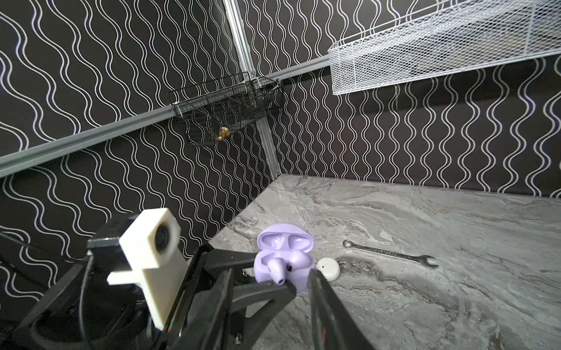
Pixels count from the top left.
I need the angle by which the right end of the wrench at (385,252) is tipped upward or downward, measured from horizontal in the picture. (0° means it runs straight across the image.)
Down by 12°.
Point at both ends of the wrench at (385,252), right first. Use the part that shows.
(438,263) and (342,243)
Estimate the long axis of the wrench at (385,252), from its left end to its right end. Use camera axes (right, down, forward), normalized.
x=0.84, y=0.01, z=-0.55
